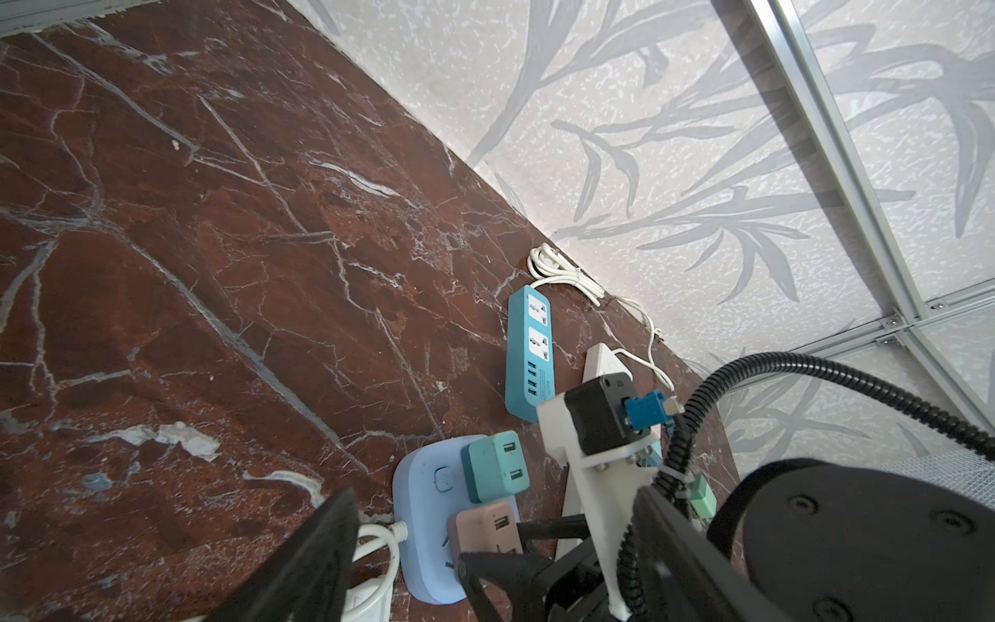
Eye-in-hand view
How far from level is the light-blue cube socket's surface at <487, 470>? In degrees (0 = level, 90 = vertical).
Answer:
84 degrees
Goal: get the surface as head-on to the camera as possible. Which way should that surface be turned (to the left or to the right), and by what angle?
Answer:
turn it to the right by 42 degrees
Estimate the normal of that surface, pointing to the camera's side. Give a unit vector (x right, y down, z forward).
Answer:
[-0.64, -0.12, -0.76]
